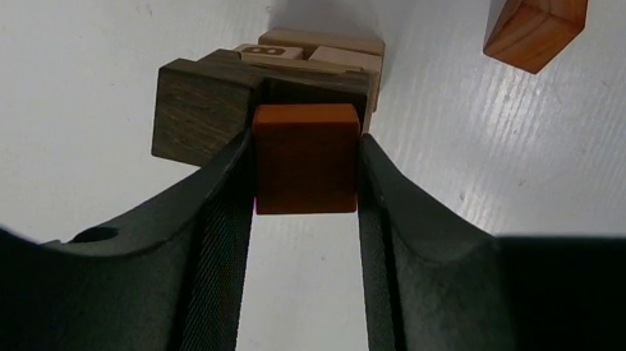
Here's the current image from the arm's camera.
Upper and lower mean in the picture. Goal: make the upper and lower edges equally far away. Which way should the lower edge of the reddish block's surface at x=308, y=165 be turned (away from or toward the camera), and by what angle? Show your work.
Normal (right, down, forward): [0.01, 0.43, -0.90]
Result: turn it toward the camera by 24°
